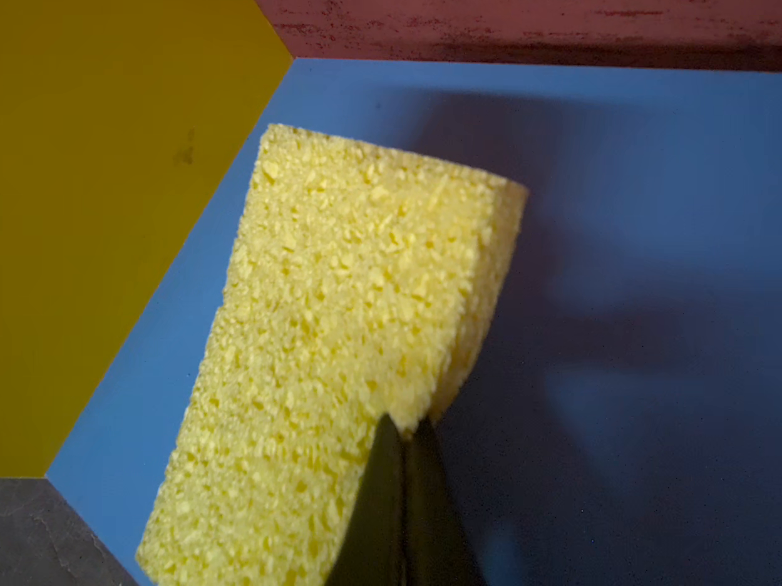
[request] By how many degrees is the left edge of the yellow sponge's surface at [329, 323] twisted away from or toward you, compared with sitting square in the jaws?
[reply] Away from me by 35°.
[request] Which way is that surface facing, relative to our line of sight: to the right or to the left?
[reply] To the left.
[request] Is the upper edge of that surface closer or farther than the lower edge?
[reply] Closer.
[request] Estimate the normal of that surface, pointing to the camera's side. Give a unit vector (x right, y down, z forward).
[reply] x=-0.57, y=0.10, z=-0.81
